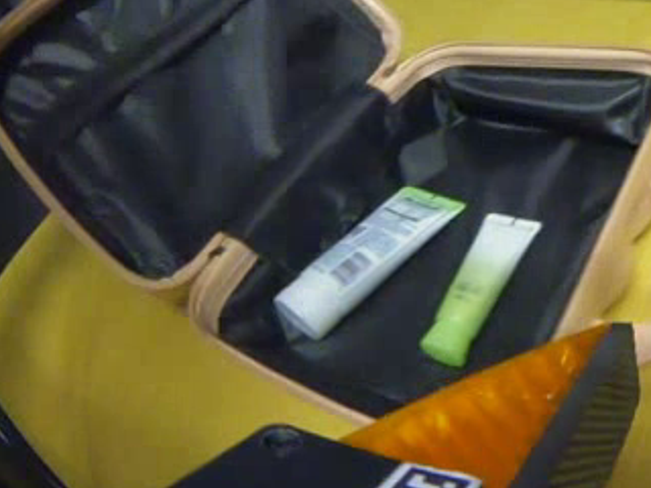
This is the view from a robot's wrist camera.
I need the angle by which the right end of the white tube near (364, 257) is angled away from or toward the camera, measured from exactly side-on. 14° away from the camera.
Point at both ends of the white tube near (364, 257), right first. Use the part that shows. (447, 188) and (286, 327)
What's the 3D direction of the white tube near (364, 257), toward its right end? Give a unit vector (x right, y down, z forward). x=0.74, y=-0.64, z=0.21
